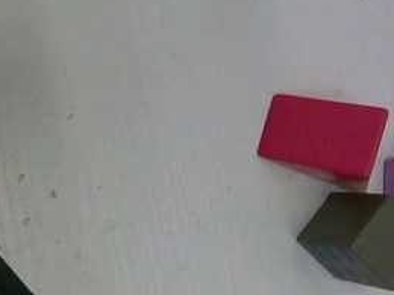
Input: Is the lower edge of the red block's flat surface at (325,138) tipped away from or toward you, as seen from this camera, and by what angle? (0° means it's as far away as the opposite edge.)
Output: 15° toward.
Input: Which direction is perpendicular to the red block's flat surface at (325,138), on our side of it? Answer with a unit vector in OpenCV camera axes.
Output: (-0.19, -0.25, -0.95)
